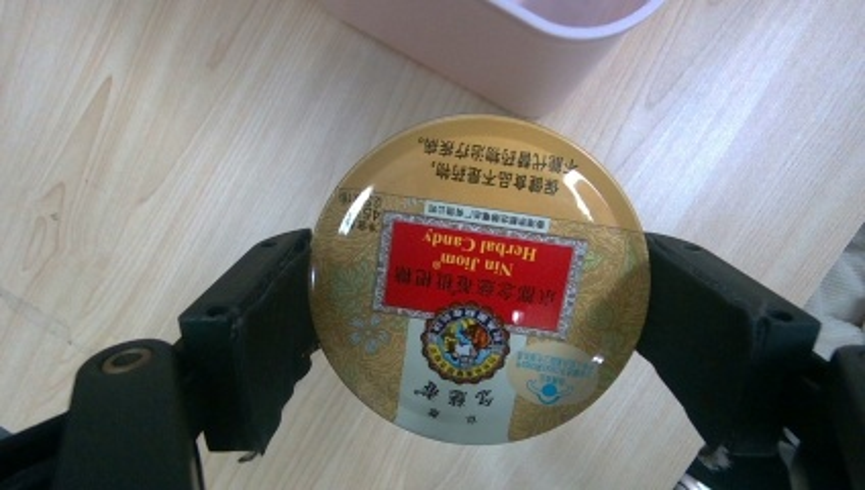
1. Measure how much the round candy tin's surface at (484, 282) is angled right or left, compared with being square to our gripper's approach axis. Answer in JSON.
{"direction": "left", "degrees": 3}
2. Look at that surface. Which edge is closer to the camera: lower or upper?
The upper edge
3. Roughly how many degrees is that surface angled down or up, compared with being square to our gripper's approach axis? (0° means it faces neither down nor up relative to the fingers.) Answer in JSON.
{"direction": "up", "degrees": 9}
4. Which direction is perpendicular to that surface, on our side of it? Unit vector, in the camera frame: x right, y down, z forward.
[-0.05, 0.15, -0.99]
